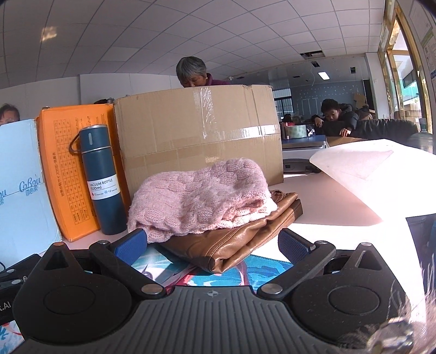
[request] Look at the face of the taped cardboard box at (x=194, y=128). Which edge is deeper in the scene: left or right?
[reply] Right.
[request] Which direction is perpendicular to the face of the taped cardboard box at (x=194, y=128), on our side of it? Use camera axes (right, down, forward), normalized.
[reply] x=0.34, y=0.09, z=-0.94
